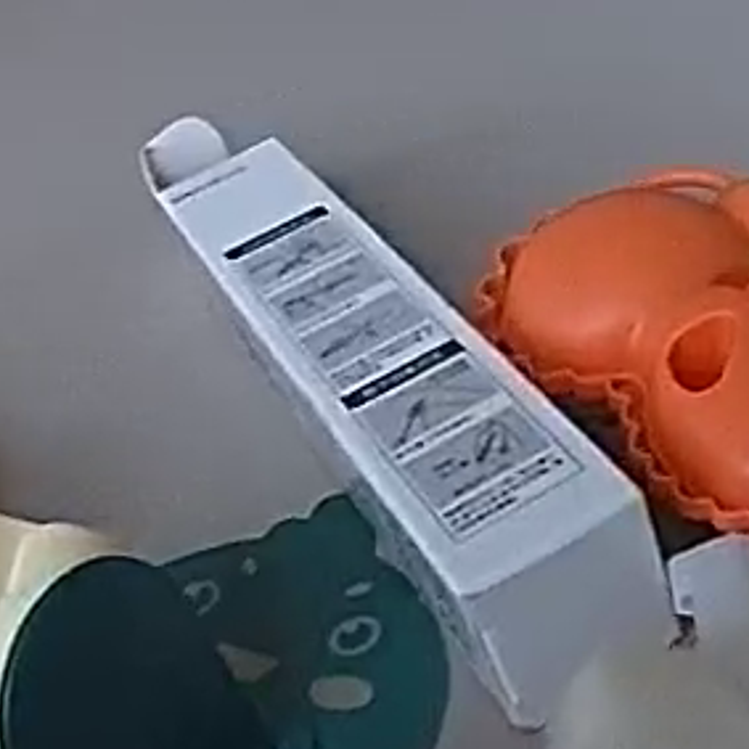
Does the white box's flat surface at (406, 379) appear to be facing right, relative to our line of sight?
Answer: no
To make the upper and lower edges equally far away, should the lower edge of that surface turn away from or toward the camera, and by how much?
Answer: turn it away from the camera by 54 degrees
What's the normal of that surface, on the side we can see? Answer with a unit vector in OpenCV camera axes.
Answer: [-0.32, -0.77, -0.55]
